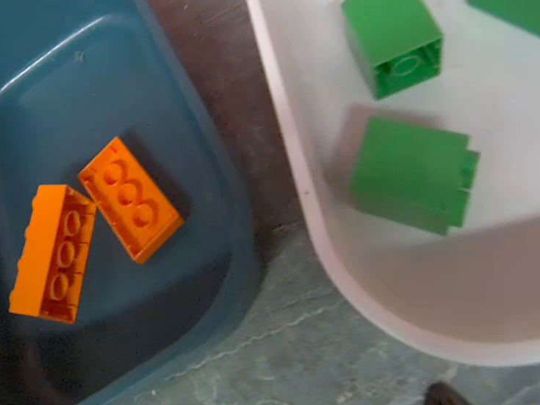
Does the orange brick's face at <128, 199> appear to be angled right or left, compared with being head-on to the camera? Left
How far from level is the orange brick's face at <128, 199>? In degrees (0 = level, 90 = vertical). 2 degrees
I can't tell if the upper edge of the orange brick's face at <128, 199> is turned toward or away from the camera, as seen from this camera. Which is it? Away
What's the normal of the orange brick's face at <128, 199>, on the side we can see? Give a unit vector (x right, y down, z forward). [-0.25, -0.28, -0.93]
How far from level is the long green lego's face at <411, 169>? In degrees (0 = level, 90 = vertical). 0 degrees
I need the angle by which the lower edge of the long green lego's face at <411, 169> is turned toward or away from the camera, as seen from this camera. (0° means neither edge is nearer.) 20 degrees toward
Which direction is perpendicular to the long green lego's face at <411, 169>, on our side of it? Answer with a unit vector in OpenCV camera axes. [-0.23, -0.29, -0.93]
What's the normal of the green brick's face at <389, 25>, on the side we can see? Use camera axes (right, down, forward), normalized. [-0.23, -0.31, -0.92]
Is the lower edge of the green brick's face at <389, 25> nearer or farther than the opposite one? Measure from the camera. Nearer
